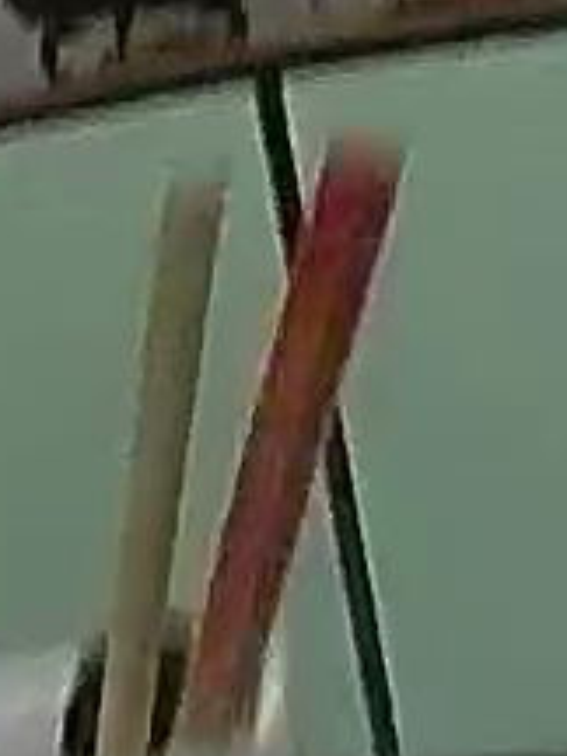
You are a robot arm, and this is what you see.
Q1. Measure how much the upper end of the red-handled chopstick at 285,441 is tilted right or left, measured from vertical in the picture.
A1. Right by 15 deg

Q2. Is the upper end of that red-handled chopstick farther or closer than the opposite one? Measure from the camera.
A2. Closer

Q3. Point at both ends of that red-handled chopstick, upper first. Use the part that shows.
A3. 370,139 and 205,747

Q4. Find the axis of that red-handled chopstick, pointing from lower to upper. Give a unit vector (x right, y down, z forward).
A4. [0.22, -0.87, -0.44]

